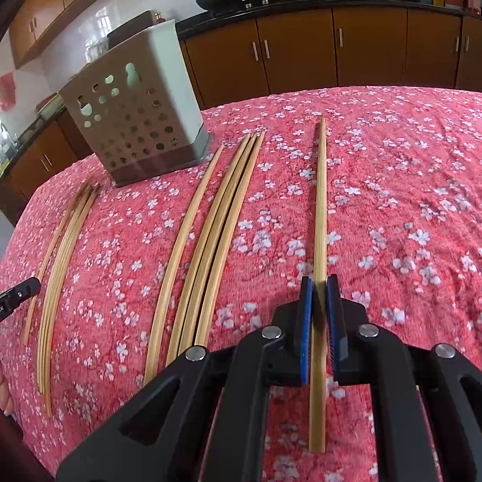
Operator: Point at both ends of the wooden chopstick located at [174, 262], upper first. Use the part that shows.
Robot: [221, 145] and [149, 384]
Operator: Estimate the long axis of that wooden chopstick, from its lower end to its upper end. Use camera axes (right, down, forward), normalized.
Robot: [0.17, -0.82, 0.55]
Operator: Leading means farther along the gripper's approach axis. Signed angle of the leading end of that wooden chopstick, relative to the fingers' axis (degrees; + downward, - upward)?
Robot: -36
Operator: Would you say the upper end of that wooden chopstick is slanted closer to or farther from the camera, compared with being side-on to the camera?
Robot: Farther
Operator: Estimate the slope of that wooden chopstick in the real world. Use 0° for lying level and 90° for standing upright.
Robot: 0 degrees
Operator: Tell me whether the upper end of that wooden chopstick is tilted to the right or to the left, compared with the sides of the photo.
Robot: Right
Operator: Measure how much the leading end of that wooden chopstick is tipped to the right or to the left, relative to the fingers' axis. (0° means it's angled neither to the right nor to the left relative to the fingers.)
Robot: Left by 1 degree
